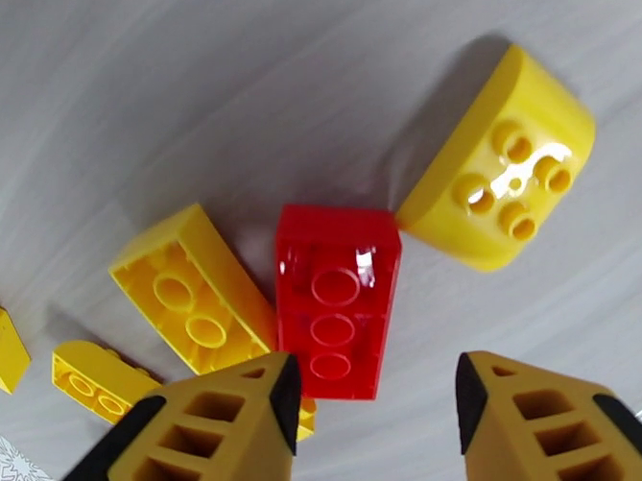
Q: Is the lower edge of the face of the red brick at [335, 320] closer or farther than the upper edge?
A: Farther.
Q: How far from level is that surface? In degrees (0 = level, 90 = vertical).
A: 2 degrees.
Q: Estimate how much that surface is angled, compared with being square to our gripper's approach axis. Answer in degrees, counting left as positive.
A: -3
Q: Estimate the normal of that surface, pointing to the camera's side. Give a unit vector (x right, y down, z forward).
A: [-0.04, 0.48, -0.88]
